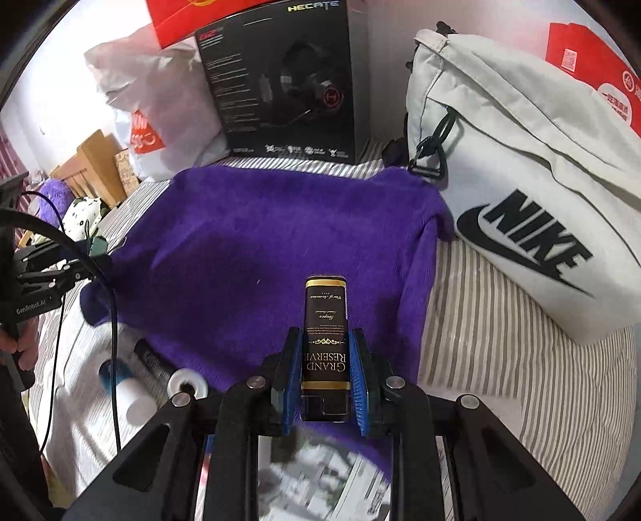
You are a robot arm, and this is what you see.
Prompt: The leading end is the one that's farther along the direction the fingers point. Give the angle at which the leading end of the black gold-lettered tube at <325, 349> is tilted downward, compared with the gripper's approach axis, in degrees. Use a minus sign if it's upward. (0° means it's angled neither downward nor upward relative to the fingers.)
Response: -41

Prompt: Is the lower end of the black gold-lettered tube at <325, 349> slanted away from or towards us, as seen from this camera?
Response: towards

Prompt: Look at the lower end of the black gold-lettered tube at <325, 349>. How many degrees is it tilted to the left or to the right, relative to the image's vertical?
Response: 0°

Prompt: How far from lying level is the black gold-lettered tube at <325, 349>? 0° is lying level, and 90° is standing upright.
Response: 1°

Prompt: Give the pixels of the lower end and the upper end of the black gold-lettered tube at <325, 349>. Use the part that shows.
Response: <325, 421> and <325, 276>

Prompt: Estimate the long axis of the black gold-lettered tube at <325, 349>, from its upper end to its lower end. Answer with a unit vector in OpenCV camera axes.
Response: (-0.01, 0.80, -0.59)

